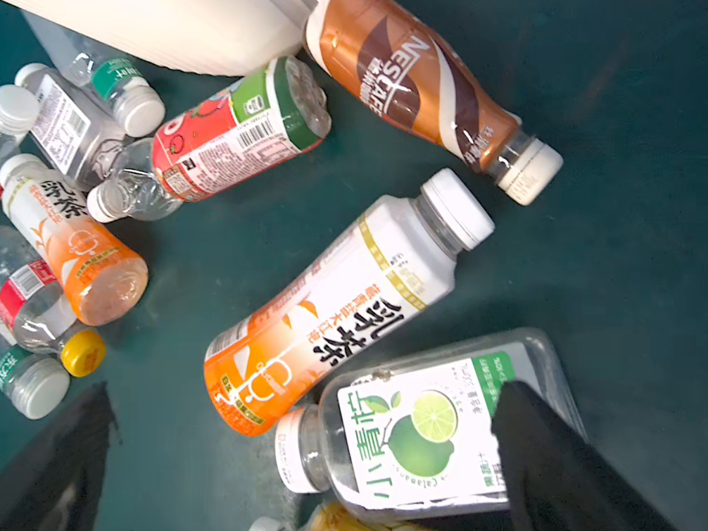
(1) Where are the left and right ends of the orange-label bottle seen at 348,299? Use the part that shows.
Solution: 216,410 and 472,194
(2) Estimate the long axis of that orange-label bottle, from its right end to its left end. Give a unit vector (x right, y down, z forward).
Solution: (-0.75, 0.60, 0.29)
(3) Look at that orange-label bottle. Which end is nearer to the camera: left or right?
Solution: right
